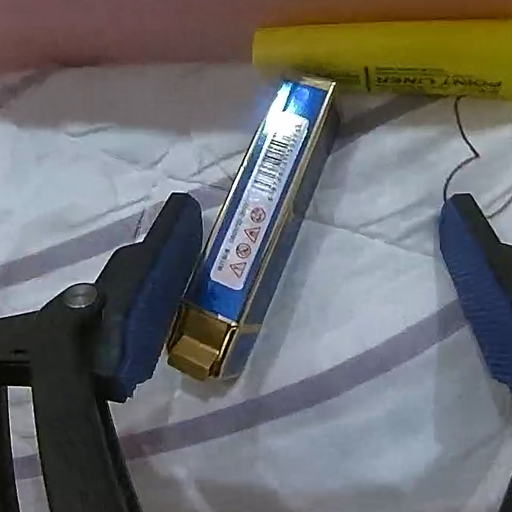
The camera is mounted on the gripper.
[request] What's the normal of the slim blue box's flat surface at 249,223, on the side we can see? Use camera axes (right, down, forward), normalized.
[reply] x=-0.16, y=-0.12, z=-0.98
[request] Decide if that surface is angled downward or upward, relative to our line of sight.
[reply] Up.
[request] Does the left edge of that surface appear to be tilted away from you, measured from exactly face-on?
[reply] Yes.
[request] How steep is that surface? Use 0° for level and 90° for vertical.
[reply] 4°.
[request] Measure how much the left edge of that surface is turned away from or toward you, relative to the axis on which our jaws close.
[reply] Away by 2°.
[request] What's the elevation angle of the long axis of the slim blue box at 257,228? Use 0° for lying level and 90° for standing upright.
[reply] 0°.
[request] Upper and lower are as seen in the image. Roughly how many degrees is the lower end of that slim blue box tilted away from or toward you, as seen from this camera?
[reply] Toward by 7°.
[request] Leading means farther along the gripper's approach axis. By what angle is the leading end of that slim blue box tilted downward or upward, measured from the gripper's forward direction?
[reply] Up by 49°.
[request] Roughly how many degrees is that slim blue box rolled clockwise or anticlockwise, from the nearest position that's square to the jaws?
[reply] Clockwise by 26°.
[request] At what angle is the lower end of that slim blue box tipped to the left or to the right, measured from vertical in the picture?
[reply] Left by 22°.
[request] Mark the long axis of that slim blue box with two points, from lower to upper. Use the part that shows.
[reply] 195,378 and 319,76
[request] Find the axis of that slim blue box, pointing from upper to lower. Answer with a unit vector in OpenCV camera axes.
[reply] x=-0.38, y=0.93, z=-0.05
